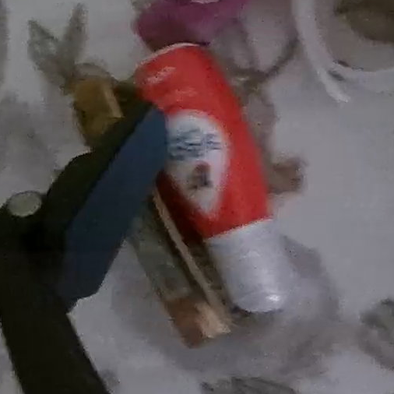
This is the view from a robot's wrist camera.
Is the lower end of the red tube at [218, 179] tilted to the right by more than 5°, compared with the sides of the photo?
yes
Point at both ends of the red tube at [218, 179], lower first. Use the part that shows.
[267, 311] and [179, 43]
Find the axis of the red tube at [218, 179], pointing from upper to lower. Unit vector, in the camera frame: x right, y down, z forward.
[0.28, 0.96, 0.01]
